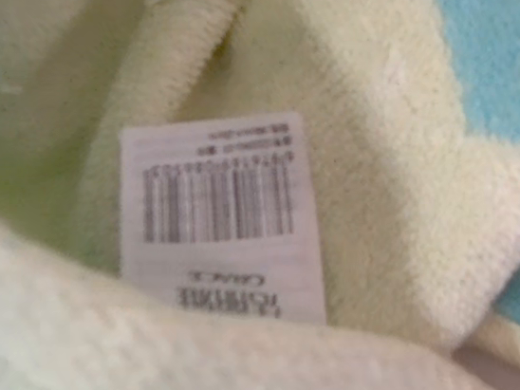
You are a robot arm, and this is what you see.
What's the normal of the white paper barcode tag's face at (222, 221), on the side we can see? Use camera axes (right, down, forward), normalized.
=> (-0.30, -0.20, -0.93)
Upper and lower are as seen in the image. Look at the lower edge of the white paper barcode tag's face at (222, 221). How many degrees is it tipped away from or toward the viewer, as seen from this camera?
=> Toward by 10 deg.
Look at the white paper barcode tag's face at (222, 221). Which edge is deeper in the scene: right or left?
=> Left.
